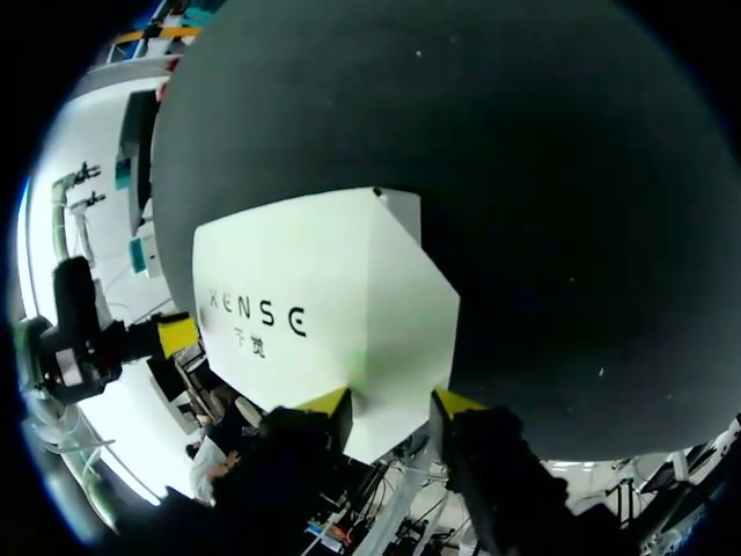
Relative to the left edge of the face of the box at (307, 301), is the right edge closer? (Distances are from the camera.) yes
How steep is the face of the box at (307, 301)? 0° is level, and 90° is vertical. 12°
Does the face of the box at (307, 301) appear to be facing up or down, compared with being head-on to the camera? down
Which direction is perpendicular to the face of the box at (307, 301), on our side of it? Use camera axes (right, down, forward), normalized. (-0.50, 0.09, -0.86)
